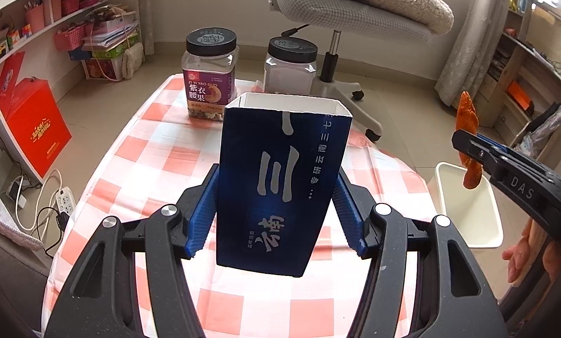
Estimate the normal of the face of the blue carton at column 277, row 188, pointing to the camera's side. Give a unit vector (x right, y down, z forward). [-0.01, 0.36, -0.93]
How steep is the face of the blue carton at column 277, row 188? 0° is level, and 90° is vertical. 59 degrees
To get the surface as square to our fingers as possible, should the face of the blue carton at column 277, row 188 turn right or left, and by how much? Turn it 2 degrees right
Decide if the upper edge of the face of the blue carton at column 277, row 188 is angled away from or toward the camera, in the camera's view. Toward the camera
